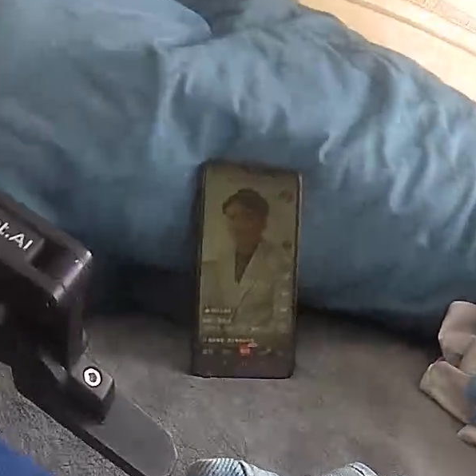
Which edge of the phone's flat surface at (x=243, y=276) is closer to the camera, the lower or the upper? The lower edge.
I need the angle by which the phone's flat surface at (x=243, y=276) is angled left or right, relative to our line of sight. Right by 12°.
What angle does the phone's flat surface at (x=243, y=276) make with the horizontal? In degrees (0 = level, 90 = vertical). 66°.
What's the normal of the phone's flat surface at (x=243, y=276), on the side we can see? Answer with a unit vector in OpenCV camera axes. x=0.20, y=-0.20, z=-0.96
